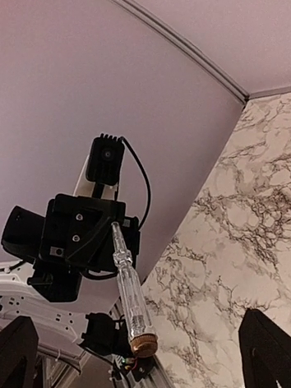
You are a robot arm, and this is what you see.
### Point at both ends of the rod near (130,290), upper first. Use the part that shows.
(114,222) and (148,357)

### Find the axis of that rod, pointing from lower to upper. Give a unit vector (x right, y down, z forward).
(-0.22, -0.44, 0.87)

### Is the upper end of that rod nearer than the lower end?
no

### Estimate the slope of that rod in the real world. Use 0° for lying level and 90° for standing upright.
5°

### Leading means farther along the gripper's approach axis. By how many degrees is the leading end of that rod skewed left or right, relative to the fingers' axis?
left by 10°

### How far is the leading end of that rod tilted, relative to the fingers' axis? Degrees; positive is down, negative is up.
1

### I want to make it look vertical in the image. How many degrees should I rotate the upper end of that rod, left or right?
turn it right by 14°

